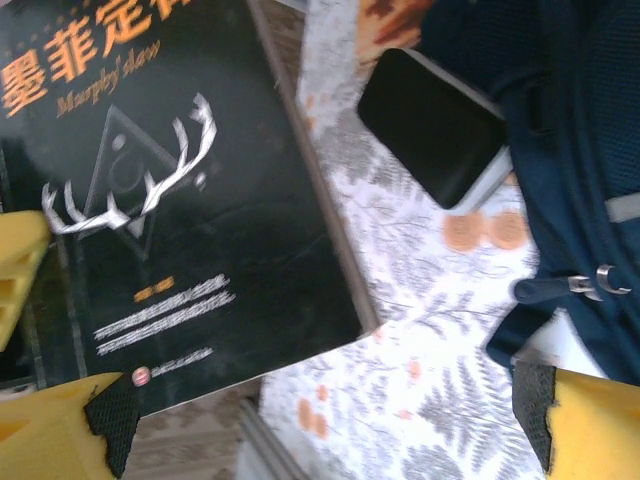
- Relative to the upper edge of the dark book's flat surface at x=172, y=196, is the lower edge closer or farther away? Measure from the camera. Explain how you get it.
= Normal (right, down, forward): [-0.35, -0.11, -0.93]
Result: closer
